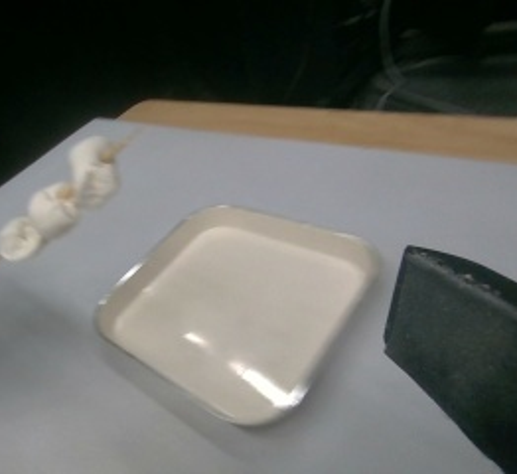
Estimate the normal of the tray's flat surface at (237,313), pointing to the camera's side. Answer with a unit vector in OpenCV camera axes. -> [-0.16, -0.74, -0.65]
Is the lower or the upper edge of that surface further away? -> Upper.
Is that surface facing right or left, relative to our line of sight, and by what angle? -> 13° left.
